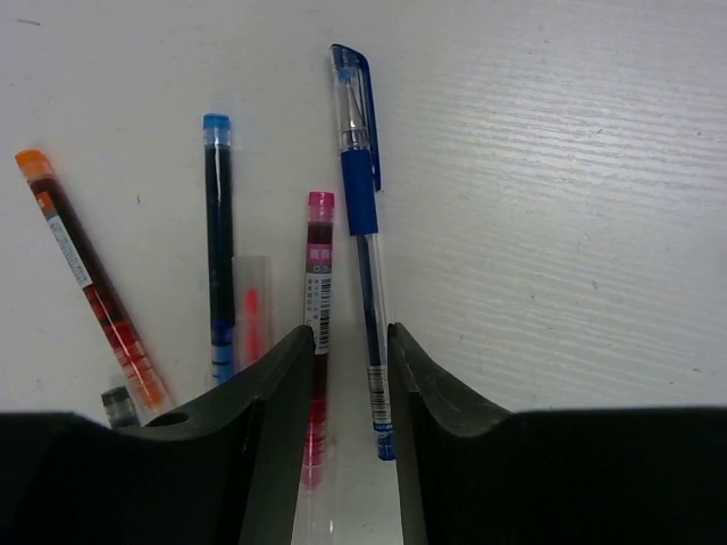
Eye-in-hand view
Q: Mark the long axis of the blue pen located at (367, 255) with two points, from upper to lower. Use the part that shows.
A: (348, 43) and (386, 459)
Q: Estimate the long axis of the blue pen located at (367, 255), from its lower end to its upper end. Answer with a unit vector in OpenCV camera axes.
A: [-0.09, -0.99, -0.12]
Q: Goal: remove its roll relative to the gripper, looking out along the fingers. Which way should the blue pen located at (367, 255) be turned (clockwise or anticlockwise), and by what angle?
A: Turn it 6 deg clockwise.
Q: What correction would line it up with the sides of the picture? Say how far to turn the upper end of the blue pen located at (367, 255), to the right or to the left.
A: Turn it 5 deg right.
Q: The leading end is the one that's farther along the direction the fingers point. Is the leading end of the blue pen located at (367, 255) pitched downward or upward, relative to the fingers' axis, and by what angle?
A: 48 deg up.
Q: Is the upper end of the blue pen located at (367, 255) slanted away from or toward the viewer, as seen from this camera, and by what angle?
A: 6 deg toward.
